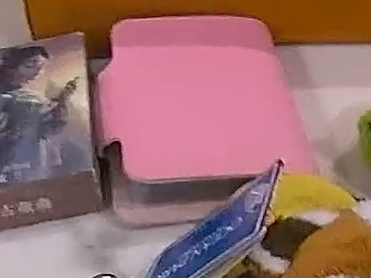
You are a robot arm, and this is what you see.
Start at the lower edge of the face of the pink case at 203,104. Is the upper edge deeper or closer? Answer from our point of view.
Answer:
Deeper
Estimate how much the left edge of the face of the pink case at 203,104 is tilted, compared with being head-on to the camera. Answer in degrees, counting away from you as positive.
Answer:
-3
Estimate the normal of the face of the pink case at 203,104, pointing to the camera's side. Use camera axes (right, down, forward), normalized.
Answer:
x=0.01, y=-0.74, z=-0.68
